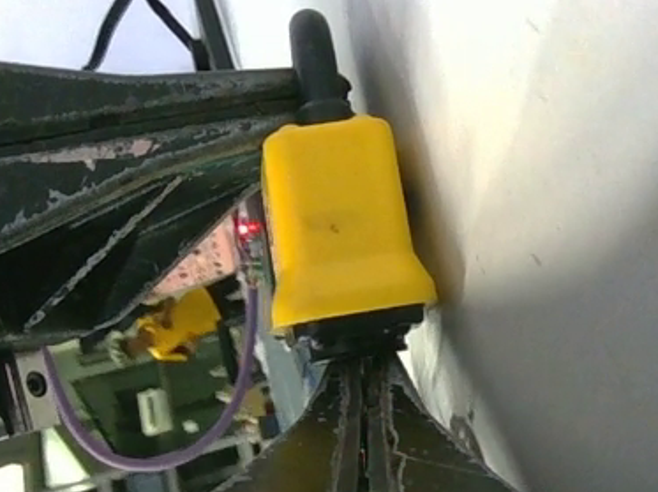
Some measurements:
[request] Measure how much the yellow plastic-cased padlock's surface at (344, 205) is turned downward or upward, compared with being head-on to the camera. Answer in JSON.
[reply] {"direction": "up", "degrees": 21}
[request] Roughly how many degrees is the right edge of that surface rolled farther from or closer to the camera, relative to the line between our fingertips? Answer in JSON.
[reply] {"direction": "farther", "degrees": 6}
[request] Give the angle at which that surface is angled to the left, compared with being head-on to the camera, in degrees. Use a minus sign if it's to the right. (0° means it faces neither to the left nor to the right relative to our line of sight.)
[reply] -4
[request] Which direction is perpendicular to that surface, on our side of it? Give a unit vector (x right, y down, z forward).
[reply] x=0.05, y=-0.30, z=-0.95
